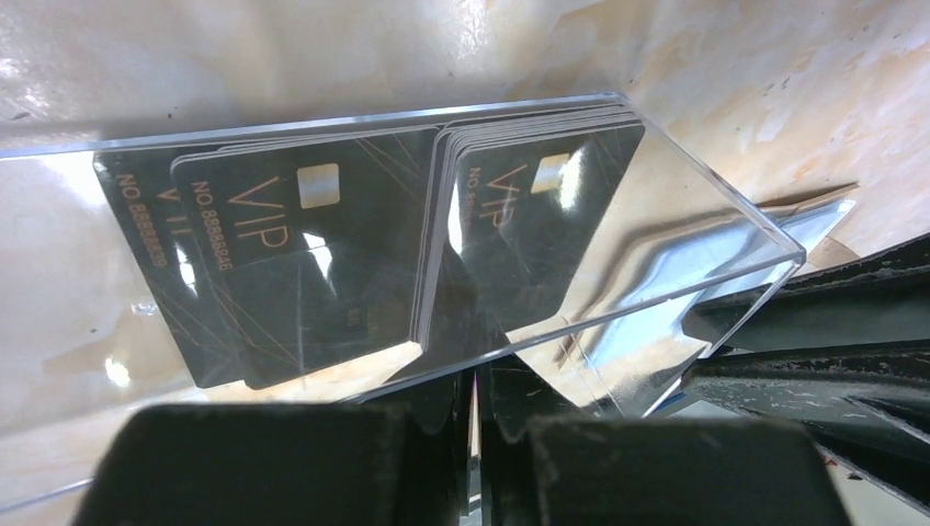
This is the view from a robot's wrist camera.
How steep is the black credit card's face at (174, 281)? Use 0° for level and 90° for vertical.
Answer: 24°
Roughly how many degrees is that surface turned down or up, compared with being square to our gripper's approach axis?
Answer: 5° up
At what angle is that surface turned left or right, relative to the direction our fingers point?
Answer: 1° right
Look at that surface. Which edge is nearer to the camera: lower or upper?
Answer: upper
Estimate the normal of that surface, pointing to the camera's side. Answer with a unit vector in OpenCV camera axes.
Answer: (0.00, 0.71, -0.71)
